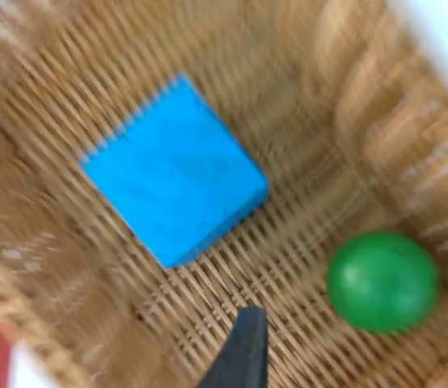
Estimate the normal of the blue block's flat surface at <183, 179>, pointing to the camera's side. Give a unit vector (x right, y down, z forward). x=-0.08, y=-0.05, z=-1.00
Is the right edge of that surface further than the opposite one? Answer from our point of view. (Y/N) N
